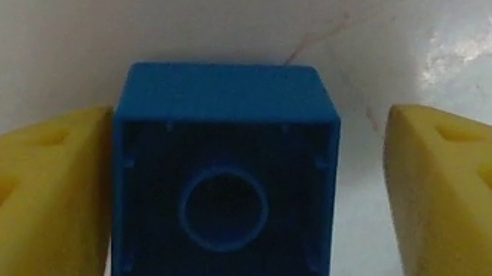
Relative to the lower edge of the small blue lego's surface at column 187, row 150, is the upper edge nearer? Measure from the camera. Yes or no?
yes
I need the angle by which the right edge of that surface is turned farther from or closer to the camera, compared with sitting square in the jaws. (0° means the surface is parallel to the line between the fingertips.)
farther by 5 degrees
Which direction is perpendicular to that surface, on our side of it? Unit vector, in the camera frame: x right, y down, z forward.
[0.08, 0.49, -0.87]
